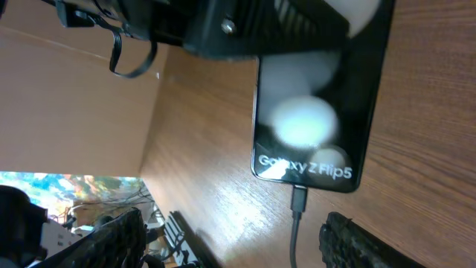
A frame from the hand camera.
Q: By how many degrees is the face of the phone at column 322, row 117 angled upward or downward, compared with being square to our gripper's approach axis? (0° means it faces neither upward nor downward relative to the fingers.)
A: 13 degrees up
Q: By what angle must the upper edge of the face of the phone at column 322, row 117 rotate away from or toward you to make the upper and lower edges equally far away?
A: turn it 7 degrees away from me
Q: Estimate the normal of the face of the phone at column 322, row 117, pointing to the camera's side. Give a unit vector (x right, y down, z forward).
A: x=-0.36, y=0.19, z=-0.91
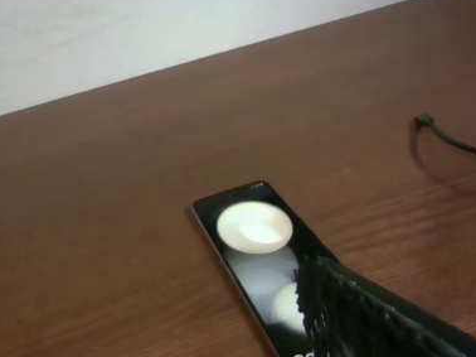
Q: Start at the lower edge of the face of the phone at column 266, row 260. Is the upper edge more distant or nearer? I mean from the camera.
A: more distant
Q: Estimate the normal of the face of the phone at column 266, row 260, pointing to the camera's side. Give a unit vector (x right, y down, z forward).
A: x=-0.04, y=-0.77, z=-0.63
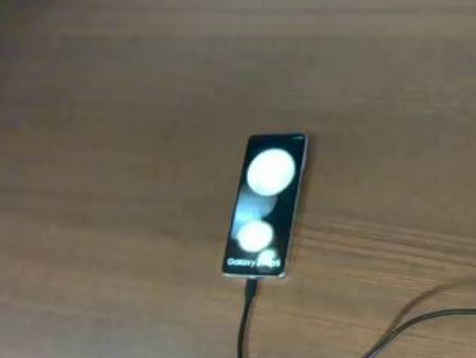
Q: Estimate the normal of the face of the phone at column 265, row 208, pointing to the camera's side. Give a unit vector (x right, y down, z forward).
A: x=-0.46, y=-0.46, z=-0.76
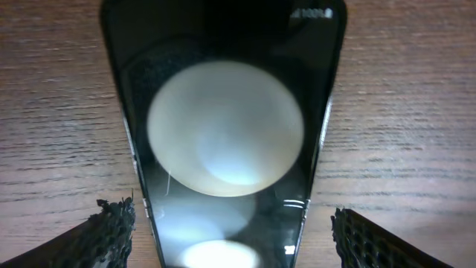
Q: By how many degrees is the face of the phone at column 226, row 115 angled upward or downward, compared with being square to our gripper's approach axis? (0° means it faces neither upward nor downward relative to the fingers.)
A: 1 degree down
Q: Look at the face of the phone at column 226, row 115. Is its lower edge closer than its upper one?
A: no
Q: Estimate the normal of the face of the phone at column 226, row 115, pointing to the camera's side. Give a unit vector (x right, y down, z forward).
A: x=0.02, y=0.46, z=-0.89
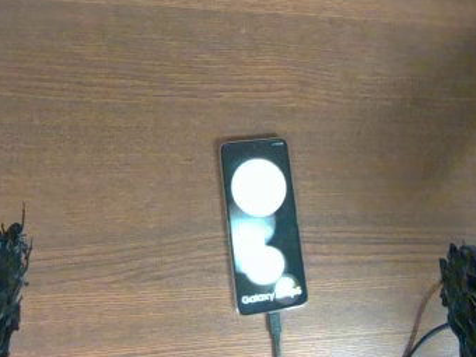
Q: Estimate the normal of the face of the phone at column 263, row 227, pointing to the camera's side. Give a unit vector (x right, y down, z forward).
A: x=0.20, y=-0.08, z=-0.98
